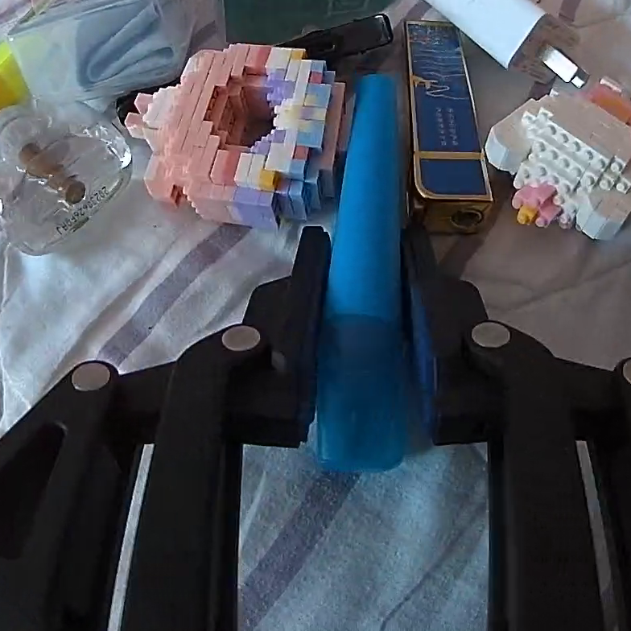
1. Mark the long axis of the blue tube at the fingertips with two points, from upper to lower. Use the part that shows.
376,74 and 355,471
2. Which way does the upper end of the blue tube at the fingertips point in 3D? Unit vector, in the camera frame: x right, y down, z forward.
(0.10, -0.93, 0.34)
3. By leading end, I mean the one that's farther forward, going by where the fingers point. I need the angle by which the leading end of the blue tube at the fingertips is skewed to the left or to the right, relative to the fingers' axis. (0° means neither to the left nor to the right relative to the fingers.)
4 degrees right
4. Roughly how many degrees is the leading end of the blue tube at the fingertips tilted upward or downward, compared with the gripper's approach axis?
31 degrees up
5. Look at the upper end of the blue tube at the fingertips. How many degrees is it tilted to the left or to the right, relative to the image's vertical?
3 degrees right
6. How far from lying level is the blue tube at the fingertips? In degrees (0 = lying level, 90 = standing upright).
2 degrees
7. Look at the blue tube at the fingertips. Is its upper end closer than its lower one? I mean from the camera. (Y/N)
N
